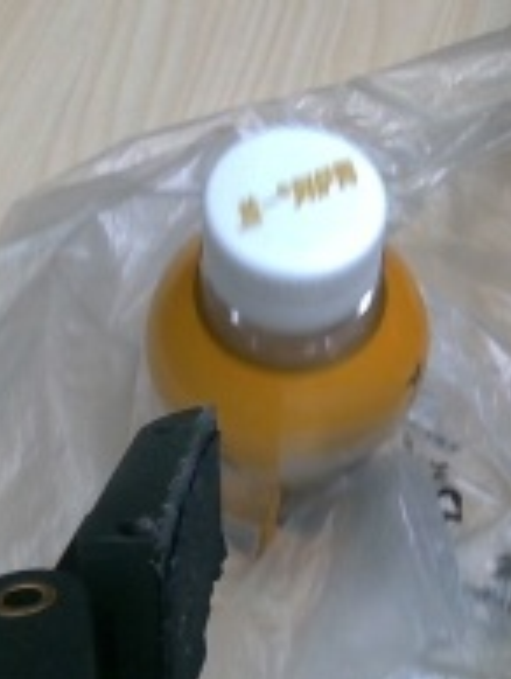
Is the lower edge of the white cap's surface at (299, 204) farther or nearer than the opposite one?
nearer
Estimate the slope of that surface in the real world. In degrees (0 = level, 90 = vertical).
3°
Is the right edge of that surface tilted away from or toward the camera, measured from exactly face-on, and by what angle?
4° away from the camera
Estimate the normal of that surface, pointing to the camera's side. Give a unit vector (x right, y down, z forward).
x=0.01, y=-0.41, z=-0.91
